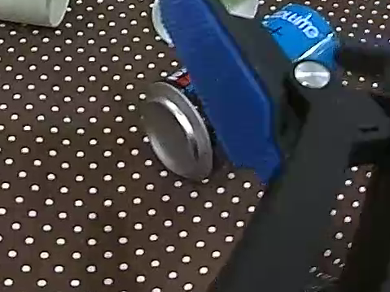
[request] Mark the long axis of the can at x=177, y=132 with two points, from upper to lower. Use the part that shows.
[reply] x=153, y=82 and x=200, y=182
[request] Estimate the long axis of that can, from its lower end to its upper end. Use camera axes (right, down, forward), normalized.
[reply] (-0.43, -0.87, -0.26)
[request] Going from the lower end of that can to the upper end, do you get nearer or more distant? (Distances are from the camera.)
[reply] Nearer.
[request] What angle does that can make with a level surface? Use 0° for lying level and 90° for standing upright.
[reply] 34°.
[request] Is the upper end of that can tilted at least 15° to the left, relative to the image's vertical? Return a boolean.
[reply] True
